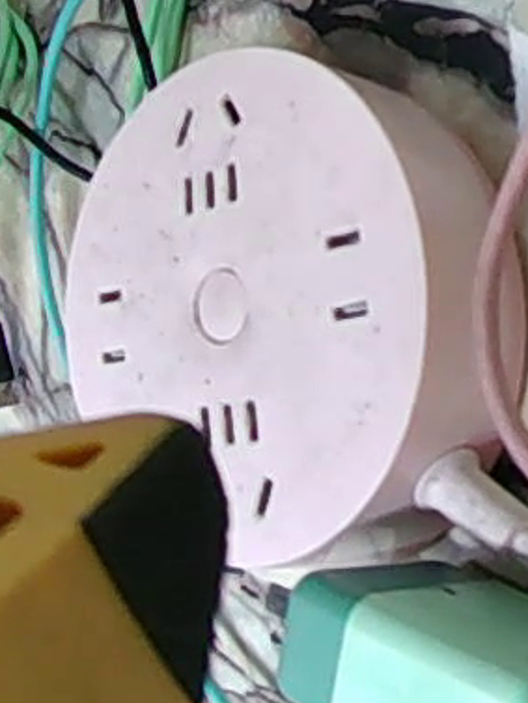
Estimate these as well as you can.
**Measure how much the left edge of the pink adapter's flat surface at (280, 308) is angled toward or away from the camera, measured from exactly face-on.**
Away by 45°.

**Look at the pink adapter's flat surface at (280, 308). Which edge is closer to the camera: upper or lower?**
Lower.

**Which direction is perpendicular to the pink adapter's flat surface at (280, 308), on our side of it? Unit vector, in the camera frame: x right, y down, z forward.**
x=-0.71, y=-0.09, z=-0.69

